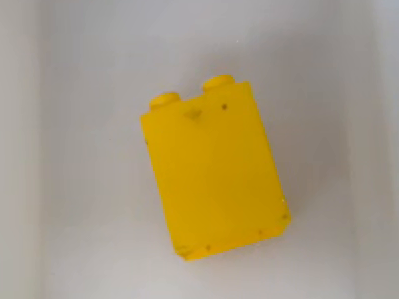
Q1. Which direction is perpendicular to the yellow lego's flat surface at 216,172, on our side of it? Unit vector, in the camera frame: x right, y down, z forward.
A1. x=-0.08, y=-0.22, z=-0.97

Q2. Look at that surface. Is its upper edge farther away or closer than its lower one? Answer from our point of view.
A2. farther away

